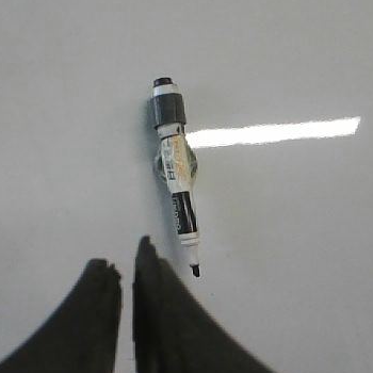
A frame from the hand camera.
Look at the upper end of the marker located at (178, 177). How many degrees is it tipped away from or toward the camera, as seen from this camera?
0 degrees
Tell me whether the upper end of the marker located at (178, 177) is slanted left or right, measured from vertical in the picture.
left
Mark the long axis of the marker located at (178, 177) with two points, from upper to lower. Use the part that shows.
(162, 77) and (195, 277)
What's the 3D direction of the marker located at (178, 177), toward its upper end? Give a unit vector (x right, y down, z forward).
x=-0.16, y=-0.99, z=-0.03
